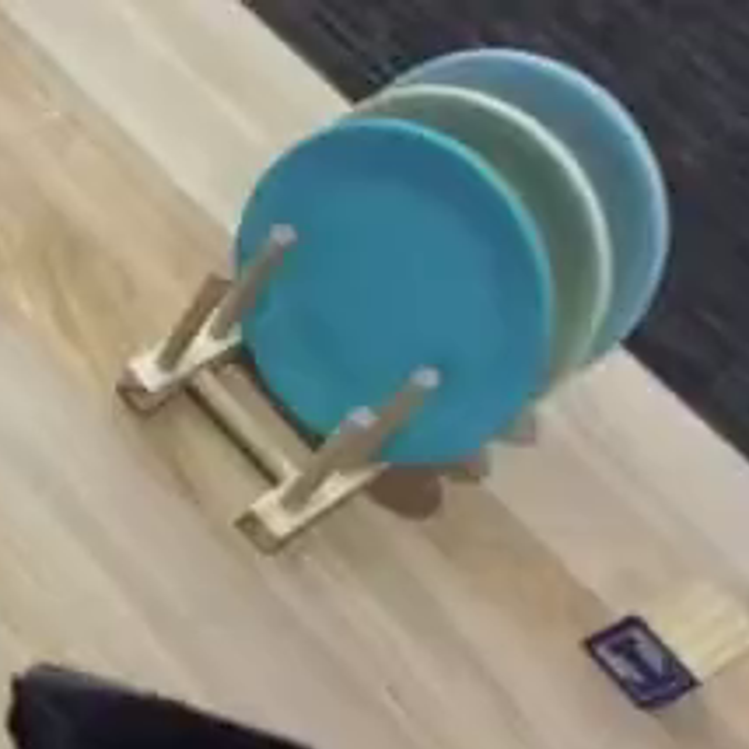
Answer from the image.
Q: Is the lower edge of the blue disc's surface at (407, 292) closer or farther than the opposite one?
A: farther
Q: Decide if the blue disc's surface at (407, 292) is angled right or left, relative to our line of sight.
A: left
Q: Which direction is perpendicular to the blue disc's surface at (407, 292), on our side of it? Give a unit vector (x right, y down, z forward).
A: [-0.59, 0.33, -0.74]
